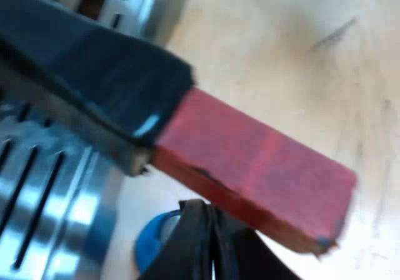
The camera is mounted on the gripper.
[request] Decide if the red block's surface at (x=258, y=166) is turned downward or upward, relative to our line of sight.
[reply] Up
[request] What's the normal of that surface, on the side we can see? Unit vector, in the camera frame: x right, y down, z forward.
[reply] (0.07, -0.47, -0.88)
